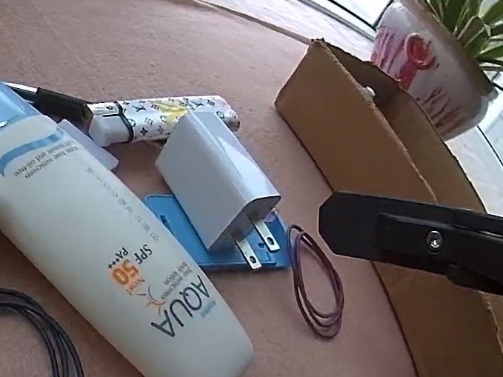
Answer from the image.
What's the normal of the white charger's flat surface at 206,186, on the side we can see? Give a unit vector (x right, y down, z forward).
[-0.61, 0.08, -0.78]
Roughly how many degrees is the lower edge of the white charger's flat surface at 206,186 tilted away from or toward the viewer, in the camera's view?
Away by 7 deg.
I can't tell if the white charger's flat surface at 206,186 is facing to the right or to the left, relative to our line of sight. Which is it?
Left.
